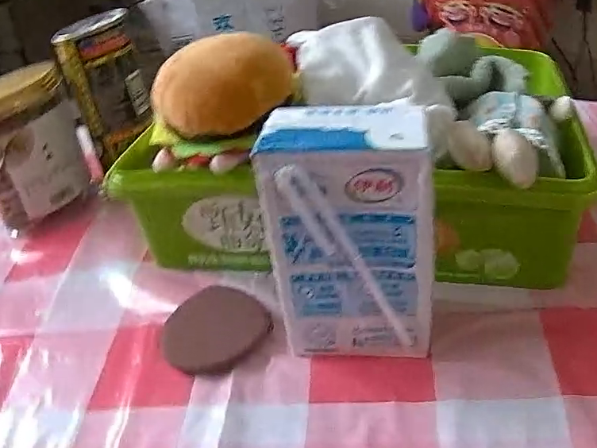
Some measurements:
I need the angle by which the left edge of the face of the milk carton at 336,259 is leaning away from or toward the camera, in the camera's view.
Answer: 6° away.
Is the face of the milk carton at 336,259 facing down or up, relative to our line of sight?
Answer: Down.
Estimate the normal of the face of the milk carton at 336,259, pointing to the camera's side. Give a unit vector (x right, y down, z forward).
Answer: (-0.13, 0.54, -0.83)
